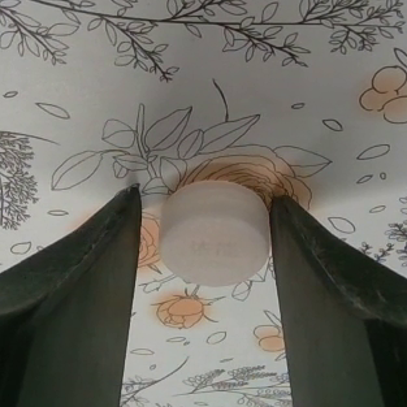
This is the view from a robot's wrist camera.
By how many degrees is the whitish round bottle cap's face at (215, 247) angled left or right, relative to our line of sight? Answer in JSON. {"direction": "left", "degrees": 1}
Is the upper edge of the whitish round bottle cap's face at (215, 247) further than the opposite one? nope
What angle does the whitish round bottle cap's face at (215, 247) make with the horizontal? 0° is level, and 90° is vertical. 8°
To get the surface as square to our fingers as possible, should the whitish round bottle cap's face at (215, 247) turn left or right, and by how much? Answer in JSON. {"turn": "right", "degrees": 1}
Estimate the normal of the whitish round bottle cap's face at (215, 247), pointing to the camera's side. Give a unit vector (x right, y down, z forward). x=-0.03, y=0.58, z=-0.81
